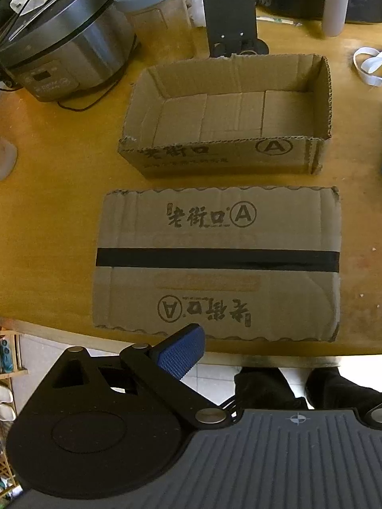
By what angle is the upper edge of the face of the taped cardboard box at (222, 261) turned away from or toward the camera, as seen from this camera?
8 degrees away
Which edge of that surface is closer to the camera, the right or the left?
right
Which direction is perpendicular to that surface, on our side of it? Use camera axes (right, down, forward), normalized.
[-0.30, -0.15, -0.94]
